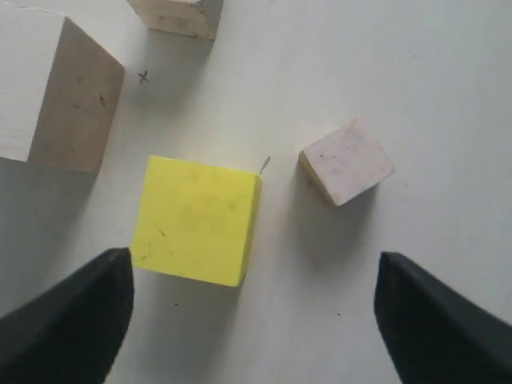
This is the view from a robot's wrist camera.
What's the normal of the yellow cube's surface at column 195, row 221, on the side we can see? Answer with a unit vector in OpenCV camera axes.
x=-0.05, y=-0.05, z=-1.00
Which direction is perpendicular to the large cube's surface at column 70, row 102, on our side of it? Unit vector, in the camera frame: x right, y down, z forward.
x=0.97, y=0.22, z=-0.06
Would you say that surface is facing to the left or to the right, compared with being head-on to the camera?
right
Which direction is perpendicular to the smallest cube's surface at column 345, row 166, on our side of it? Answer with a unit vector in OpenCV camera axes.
x=-0.04, y=-0.06, z=-1.00
